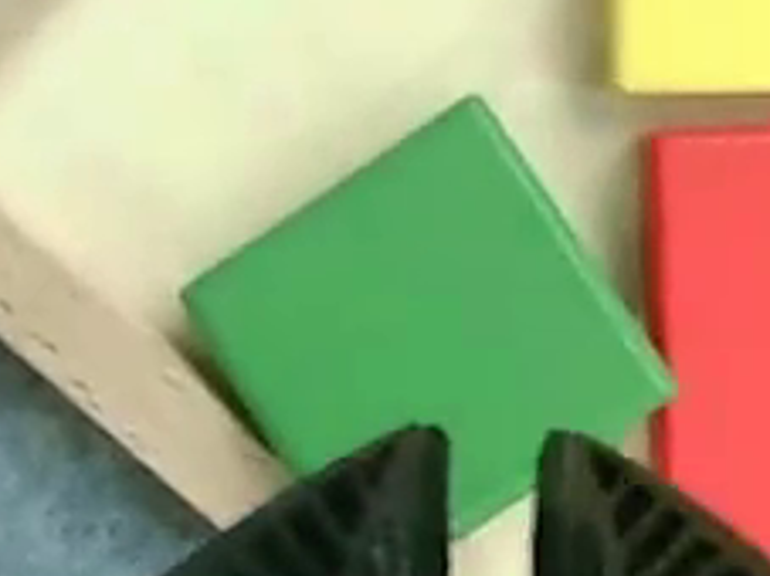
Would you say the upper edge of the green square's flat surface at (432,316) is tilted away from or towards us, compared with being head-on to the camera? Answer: towards us
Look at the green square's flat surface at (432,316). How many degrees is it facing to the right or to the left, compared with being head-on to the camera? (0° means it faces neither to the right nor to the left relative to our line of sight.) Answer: 1° to the left
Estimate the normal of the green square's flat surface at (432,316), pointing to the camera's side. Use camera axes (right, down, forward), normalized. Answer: [-0.05, 0.14, -0.99]
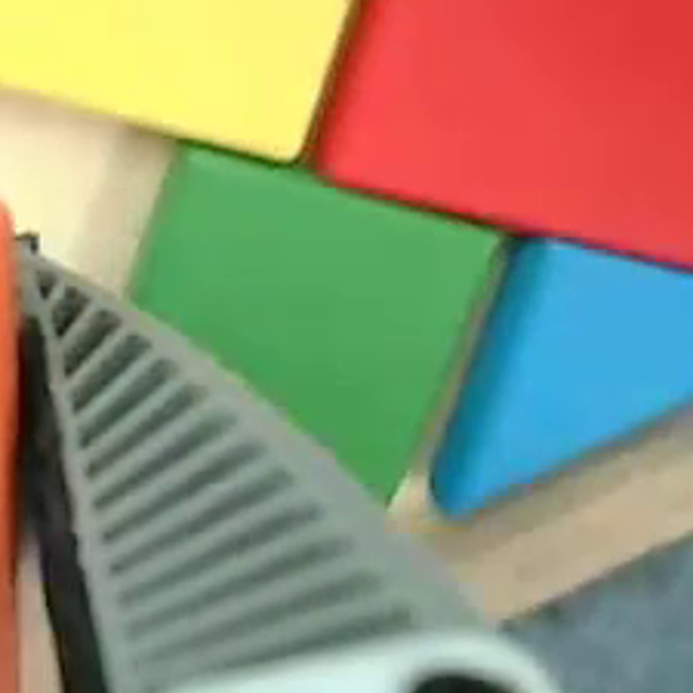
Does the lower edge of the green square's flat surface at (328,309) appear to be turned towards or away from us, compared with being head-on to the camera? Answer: away from us
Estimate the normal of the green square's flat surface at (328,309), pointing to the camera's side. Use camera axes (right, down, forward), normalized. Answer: [0.21, 0.41, -0.89]
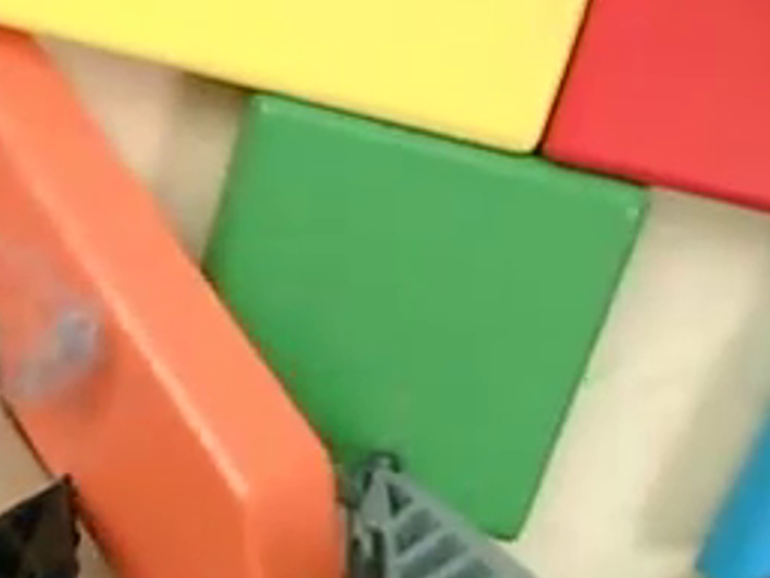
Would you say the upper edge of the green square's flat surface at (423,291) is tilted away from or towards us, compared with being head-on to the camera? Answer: towards us
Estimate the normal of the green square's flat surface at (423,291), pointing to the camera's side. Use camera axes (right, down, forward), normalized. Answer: [0.07, 0.35, -0.94]
